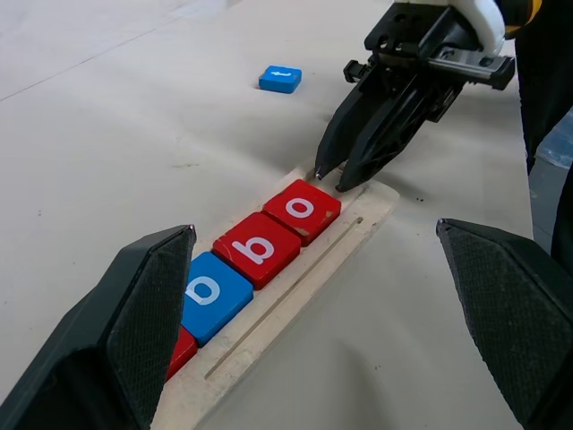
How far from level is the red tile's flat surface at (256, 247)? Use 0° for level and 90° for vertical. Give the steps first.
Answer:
Normal (right, down, forward): (0.07, -0.71, -0.71)
Up: (0.04, -0.72, -0.70)
Result: 2°
